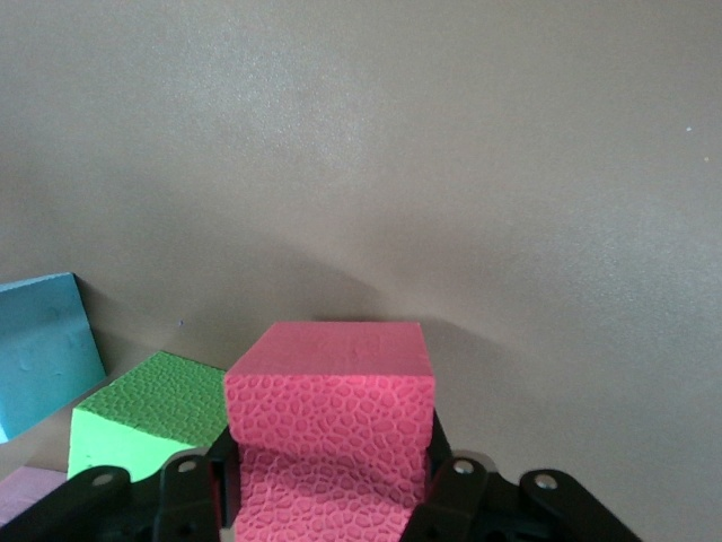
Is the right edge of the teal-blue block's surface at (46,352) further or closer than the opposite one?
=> further
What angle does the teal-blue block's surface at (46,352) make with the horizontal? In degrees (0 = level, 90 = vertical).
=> 88°
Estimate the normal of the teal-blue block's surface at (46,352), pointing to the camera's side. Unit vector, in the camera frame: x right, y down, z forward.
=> x=0.97, y=-0.15, z=-0.17
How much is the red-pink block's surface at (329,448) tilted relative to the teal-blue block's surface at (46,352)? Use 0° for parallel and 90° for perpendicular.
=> 83°
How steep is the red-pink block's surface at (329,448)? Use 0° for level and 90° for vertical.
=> 6°
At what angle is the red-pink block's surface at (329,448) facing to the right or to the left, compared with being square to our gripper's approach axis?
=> left by 1°
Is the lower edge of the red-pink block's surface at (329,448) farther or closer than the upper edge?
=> farther
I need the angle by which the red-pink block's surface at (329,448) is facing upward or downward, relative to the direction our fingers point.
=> down by 4°
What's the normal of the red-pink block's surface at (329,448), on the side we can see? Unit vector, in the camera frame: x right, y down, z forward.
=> x=-0.03, y=0.14, z=-0.99
